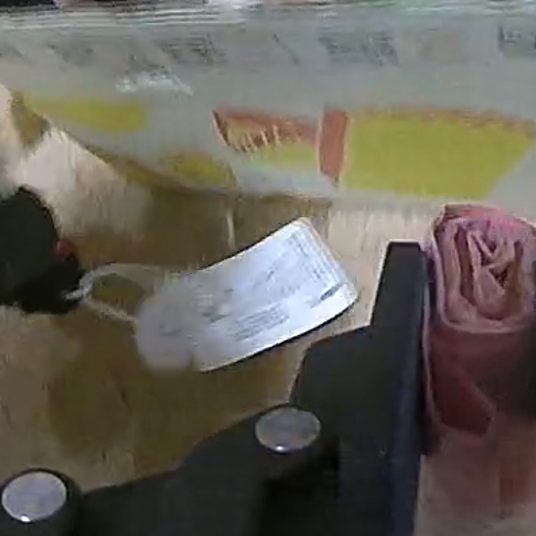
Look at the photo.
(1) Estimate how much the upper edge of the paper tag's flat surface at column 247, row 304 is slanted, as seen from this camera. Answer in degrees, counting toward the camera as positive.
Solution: -22
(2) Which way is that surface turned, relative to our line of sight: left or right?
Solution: Left
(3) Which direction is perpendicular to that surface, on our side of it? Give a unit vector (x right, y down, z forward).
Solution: (-0.48, -0.36, -0.80)
